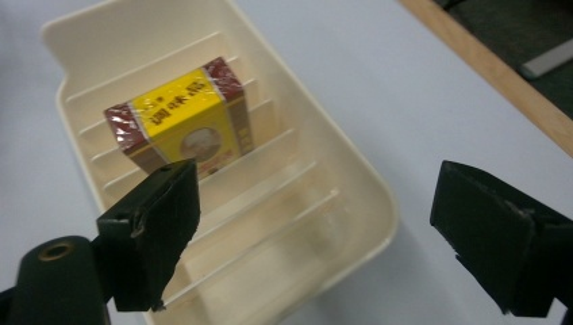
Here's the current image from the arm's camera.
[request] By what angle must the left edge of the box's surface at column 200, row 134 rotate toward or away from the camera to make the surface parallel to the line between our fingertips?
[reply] turn it 34° away from the camera
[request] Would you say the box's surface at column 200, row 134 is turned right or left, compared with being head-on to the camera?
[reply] right
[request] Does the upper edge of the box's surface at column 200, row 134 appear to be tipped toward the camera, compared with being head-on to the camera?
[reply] yes
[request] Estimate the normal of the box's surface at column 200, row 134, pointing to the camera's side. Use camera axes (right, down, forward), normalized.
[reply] (0.55, 0.77, -0.31)
